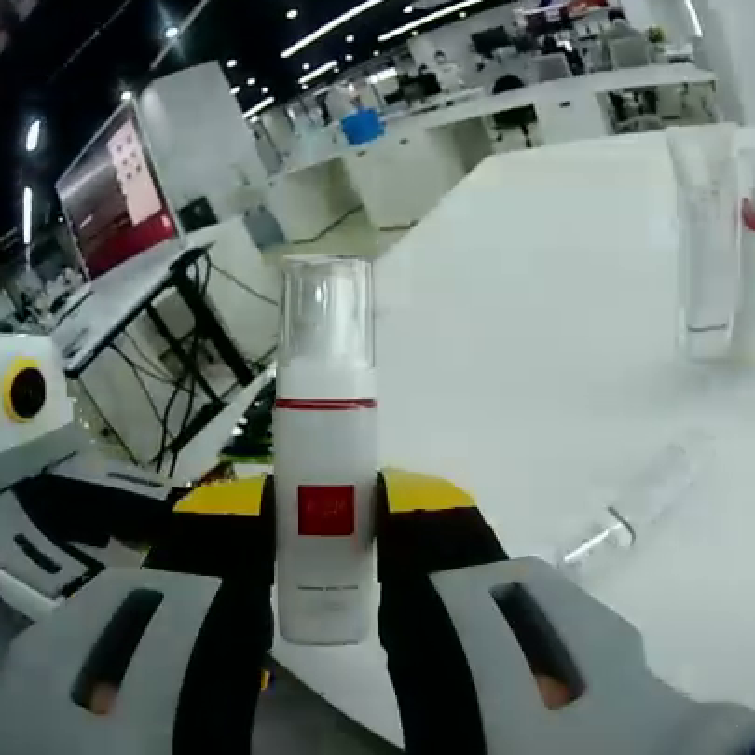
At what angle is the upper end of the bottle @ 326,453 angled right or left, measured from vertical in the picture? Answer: 0°
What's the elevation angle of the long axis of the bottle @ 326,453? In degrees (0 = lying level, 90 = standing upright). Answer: 48°
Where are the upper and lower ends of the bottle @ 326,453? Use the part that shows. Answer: 326,258 and 326,644
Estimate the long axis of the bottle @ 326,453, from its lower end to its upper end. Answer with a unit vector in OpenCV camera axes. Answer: x=-0.01, y=-1.00, z=-0.01
